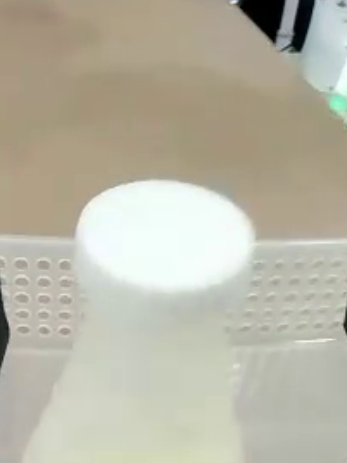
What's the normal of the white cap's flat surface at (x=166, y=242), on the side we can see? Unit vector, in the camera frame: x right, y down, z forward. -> (0.07, -0.74, -0.67)
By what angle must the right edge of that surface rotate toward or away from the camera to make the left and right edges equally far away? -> turn it toward the camera by 5°
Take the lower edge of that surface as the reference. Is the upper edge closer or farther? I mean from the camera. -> farther
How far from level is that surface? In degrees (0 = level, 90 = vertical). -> 6°
